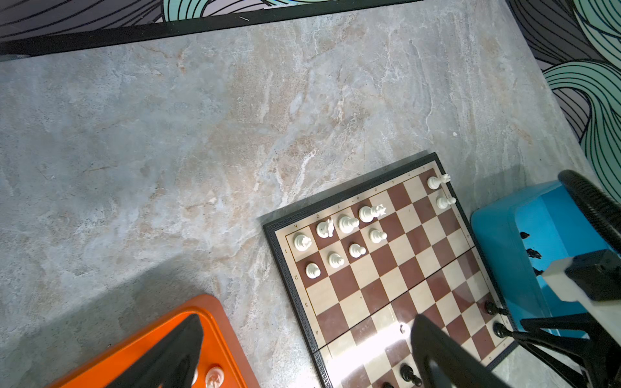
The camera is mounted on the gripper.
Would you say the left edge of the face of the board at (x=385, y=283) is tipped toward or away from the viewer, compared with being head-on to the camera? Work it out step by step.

Normal (right, down, forward): x=0.27, y=-0.22, z=-0.94
Result: toward the viewer

